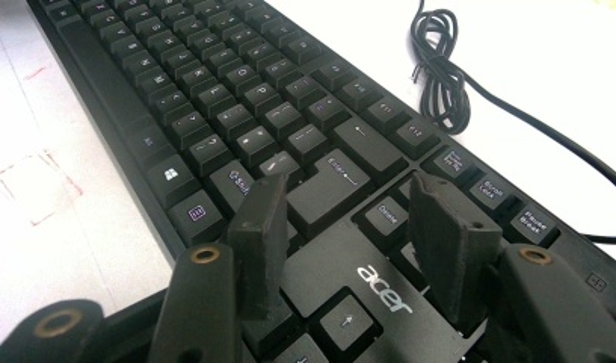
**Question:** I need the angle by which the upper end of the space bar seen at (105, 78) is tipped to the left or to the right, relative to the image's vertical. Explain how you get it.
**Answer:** Ends: upper (69, 24); lower (136, 125)
Result: Left by 33°

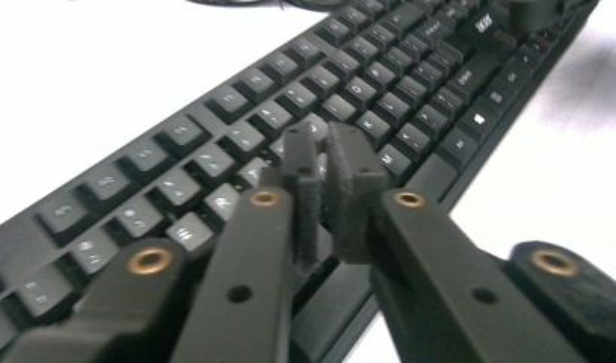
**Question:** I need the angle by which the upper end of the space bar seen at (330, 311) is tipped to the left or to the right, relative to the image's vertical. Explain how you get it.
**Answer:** Ends: upper (367, 266); lower (290, 360)
Result: Right by 39°

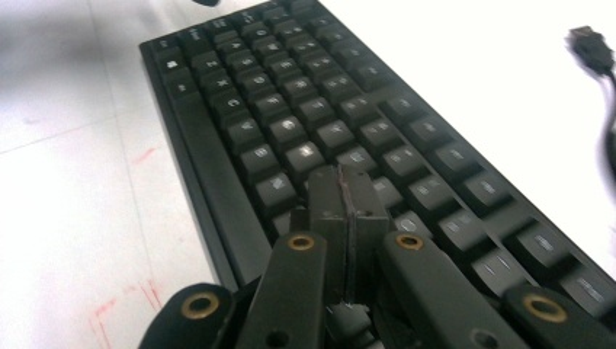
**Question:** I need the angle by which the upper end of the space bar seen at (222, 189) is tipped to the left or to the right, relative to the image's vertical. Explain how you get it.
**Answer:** Ends: upper (184, 97); lower (259, 277)
Result: Left by 23°

